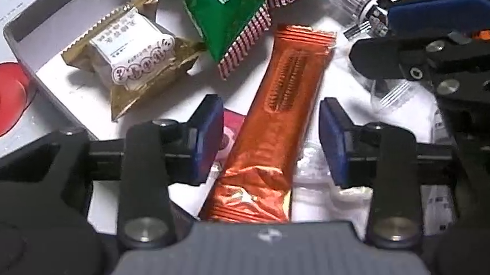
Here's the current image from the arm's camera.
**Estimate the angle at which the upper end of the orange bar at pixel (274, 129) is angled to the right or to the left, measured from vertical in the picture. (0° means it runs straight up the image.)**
19 degrees to the right.

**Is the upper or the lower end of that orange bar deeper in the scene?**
The upper end.

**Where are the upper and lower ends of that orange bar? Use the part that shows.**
(309, 24) and (238, 232)

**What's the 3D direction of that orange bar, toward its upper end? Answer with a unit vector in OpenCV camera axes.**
(0.30, -0.77, 0.57)

